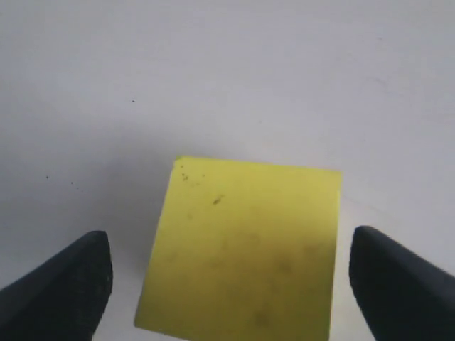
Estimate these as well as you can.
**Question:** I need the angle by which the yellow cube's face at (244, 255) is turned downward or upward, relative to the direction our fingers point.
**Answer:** 42° upward

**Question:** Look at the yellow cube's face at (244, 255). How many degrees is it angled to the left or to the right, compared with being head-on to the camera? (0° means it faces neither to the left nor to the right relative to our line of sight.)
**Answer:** 11° to the left

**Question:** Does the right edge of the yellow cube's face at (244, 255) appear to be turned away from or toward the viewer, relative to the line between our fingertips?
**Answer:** toward the viewer

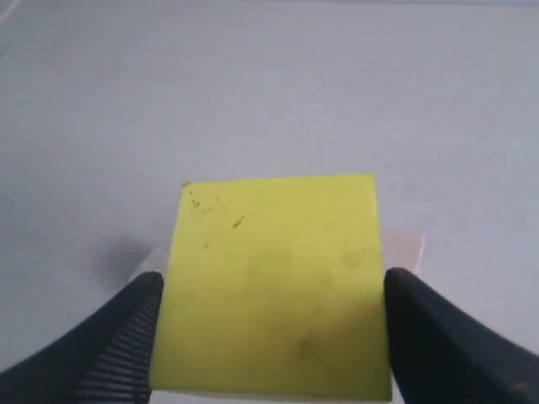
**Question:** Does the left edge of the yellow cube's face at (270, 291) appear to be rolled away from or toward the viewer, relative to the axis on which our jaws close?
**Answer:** away from the viewer

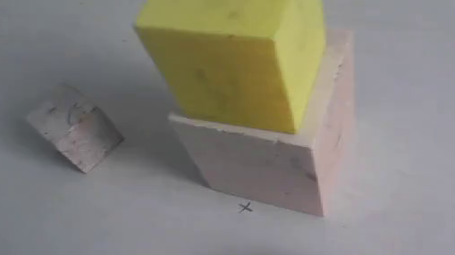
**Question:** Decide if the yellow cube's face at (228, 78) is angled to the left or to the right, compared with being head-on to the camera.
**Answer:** to the left

